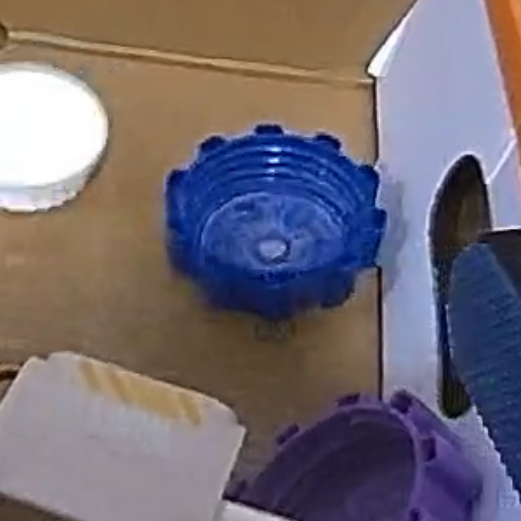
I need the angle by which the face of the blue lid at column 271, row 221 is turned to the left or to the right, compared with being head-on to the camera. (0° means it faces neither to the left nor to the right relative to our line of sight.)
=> Right by 11°.
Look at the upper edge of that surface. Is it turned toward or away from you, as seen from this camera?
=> Away.
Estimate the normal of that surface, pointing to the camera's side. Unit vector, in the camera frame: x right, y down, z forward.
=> x=0.14, y=-0.57, z=-0.81
